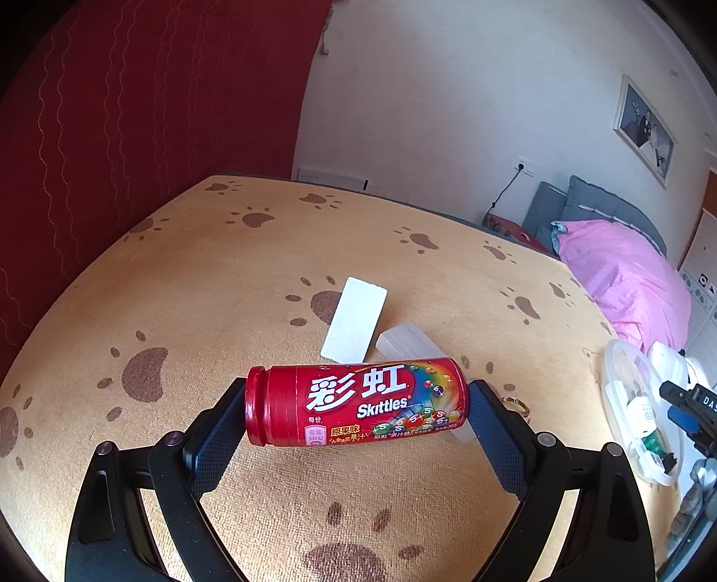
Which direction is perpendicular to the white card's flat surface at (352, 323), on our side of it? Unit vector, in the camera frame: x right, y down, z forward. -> [-0.05, -0.19, -0.98]
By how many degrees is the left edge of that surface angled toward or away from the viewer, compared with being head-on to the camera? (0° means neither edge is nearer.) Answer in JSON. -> {"direction": "away", "degrees": 4}
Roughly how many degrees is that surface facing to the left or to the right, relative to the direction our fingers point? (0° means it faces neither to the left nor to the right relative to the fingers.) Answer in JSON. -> {"direction": "left", "degrees": 4}
